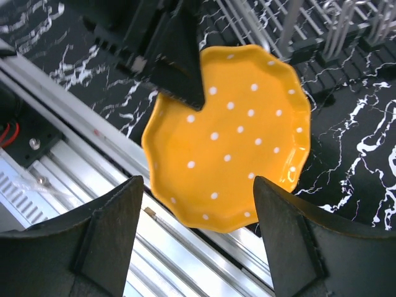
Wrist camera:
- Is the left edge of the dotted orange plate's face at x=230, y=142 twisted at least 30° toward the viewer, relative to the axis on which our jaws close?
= No.
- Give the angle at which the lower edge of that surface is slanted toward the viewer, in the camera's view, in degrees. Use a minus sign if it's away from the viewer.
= -10
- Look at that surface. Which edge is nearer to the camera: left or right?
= Left.
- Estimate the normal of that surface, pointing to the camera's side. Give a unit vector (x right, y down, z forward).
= [0.35, 0.17, -0.92]
